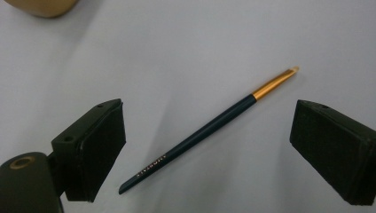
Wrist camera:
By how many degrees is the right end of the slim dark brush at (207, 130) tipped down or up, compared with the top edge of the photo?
up by 35 degrees

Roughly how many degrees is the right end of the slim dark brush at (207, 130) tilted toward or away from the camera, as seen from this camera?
away by 7 degrees

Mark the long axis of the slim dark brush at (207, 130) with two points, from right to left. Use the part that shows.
(297, 67) and (118, 191)

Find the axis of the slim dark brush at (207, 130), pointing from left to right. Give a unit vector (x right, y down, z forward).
(0.83, -0.56, 0.08)

